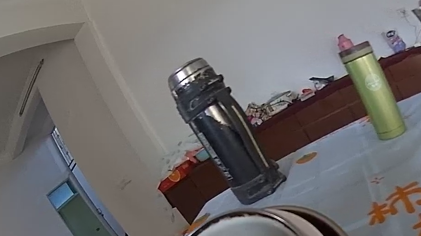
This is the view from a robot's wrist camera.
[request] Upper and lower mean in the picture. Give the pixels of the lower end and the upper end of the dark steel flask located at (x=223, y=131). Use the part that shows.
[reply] (x=266, y=197) and (x=185, y=64)
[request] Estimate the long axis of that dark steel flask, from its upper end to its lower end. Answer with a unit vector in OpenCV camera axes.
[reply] [0.53, 0.85, -0.05]
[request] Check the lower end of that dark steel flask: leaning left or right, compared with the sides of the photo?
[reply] right
